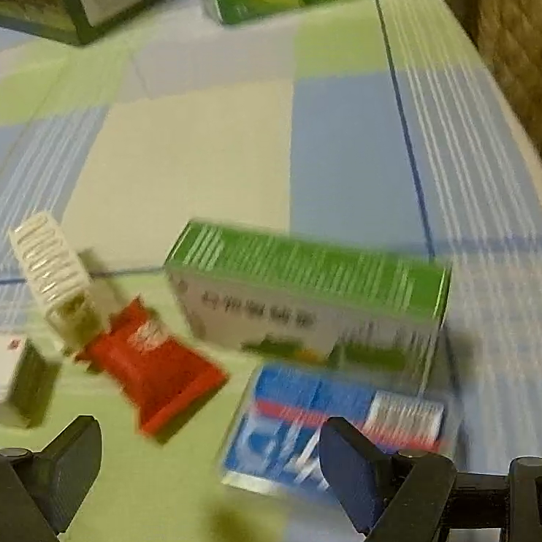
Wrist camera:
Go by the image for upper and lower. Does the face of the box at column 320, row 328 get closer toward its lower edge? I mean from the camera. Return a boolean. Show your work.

Normal (right, down, forward): x=-0.34, y=0.71, z=-0.61
Result: False

